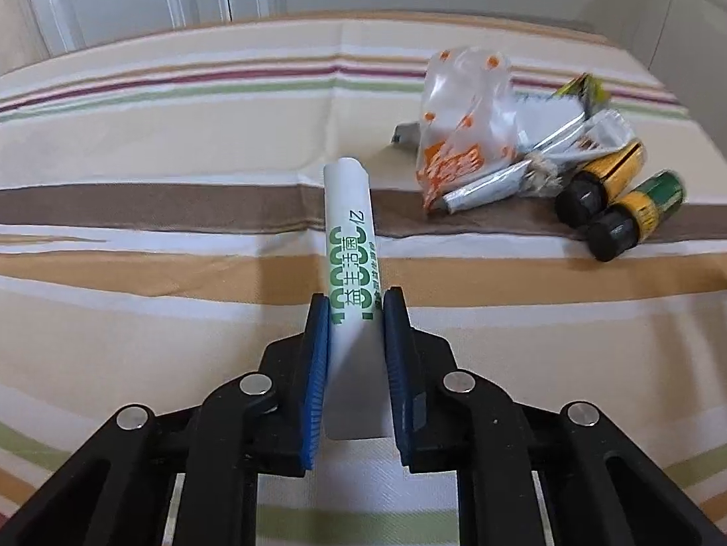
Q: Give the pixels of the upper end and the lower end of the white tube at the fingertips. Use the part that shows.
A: [346, 157] and [363, 439]
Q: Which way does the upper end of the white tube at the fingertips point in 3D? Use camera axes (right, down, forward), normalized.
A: x=-0.07, y=-0.91, z=0.41
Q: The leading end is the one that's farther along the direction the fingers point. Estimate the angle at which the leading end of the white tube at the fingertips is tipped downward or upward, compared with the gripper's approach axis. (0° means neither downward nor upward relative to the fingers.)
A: 41 degrees up.
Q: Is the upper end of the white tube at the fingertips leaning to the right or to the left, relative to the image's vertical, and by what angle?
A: 3 degrees left.
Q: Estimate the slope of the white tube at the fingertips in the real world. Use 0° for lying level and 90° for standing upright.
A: 9 degrees.
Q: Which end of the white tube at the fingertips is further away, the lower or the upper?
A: Upper.
